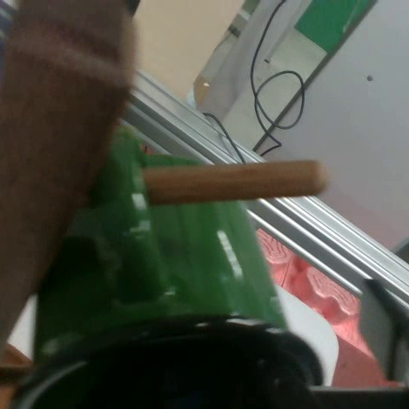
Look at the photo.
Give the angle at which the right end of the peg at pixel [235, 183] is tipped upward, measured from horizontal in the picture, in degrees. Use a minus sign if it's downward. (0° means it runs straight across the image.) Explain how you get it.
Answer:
Ends: right [327, 178]; left [145, 188]
Result: 3
